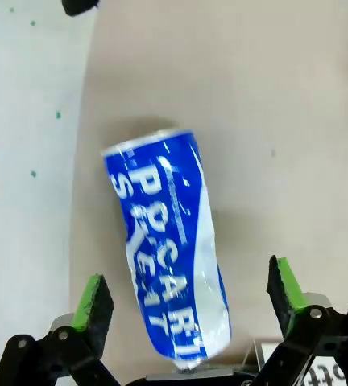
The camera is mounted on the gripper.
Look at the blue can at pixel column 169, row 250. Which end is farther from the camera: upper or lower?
The lower end
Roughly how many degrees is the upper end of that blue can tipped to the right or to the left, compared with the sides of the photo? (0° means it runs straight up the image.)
To the left by 11 degrees
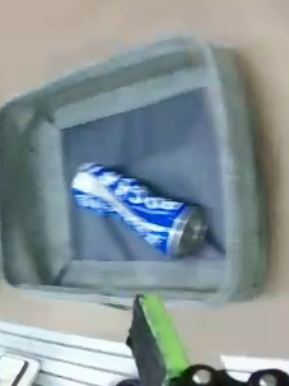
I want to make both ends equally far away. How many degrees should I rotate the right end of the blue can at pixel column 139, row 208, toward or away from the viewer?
Turn it away from the viewer by 31 degrees
